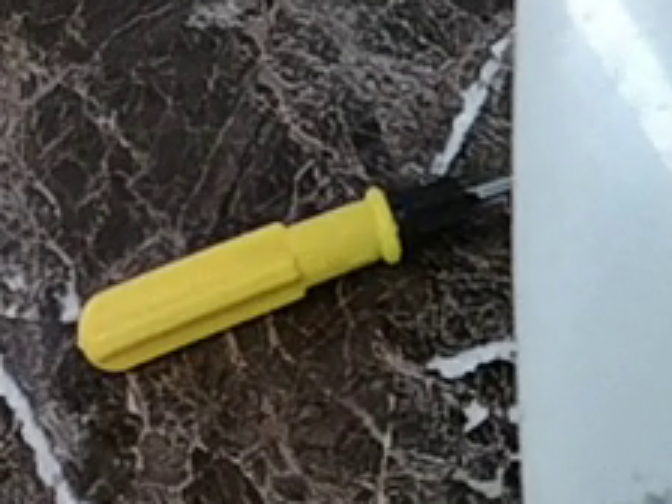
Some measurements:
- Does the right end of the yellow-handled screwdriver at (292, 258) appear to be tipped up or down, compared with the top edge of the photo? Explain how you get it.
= Ends: right (508, 181); left (79, 345)
Result: Up
